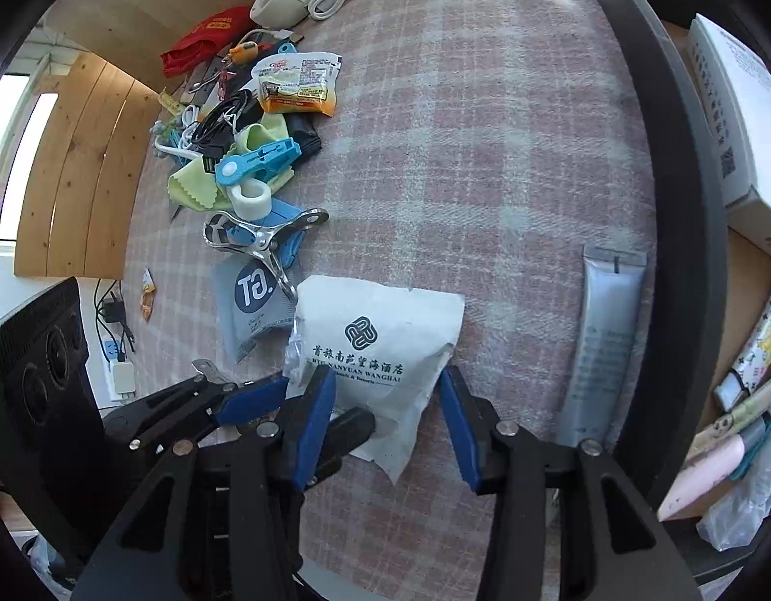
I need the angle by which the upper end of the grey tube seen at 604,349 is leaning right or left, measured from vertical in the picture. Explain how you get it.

Ends: upper 615,247; lower 576,448
Result: Right by 11 degrees

